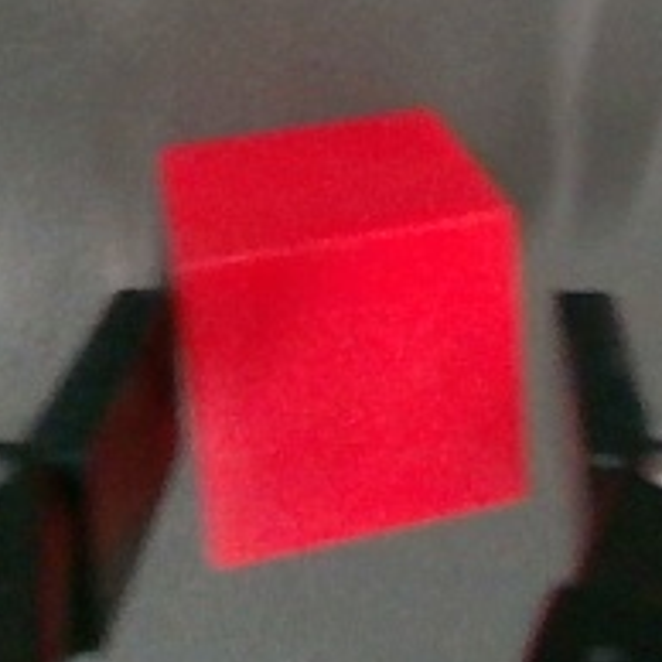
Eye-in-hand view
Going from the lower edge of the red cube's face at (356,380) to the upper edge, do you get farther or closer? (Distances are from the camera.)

closer

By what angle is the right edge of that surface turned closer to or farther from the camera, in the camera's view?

12 deg farther from the camera

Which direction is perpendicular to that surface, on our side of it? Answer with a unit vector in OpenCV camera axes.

[0.16, 0.40, -0.90]

